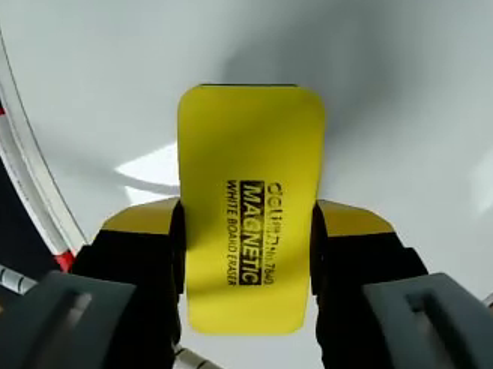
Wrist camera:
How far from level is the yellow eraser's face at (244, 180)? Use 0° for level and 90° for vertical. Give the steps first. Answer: Normal (right, down, forward): (0.03, 0.28, -0.96)
Up: (0.01, 0.35, -0.94)
Result: 5 deg.
